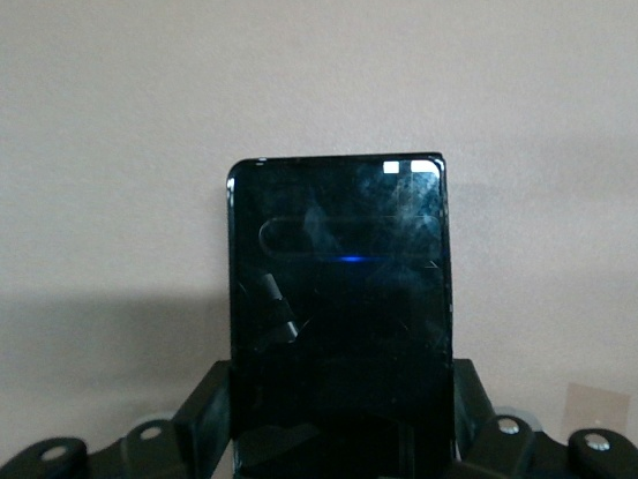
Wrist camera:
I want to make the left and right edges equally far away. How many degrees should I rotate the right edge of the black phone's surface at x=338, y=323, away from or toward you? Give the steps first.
Normal (right, down, forward): (-0.09, 0.02, -1.00)
Result: Turn it 3 degrees away from me
